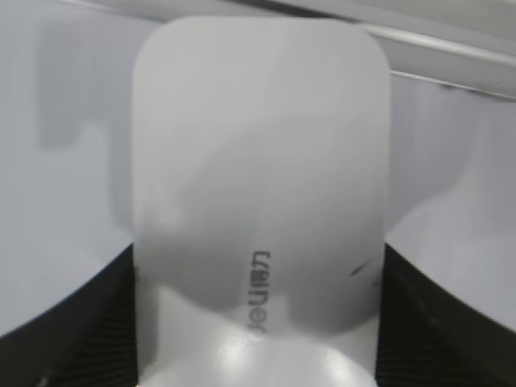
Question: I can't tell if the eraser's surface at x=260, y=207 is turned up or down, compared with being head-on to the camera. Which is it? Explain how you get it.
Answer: Normal (right, down, forward): x=-0.01, y=0.13, z=-0.99
Result: Down.

